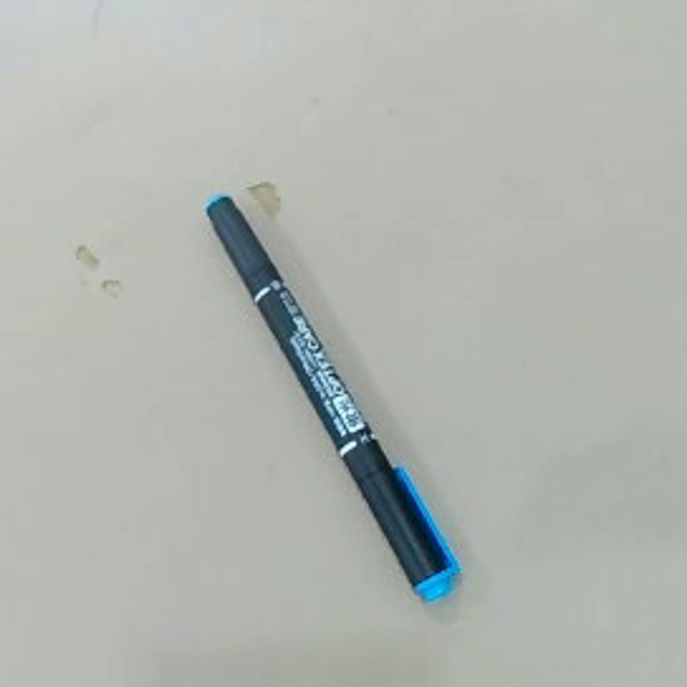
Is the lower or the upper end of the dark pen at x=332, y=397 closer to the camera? Lower
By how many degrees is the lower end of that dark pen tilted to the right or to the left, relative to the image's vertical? Right by 31 degrees
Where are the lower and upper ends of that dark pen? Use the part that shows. x=449, y=595 and x=212, y=199
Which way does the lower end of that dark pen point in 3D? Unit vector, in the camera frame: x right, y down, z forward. [0.50, 0.81, -0.30]
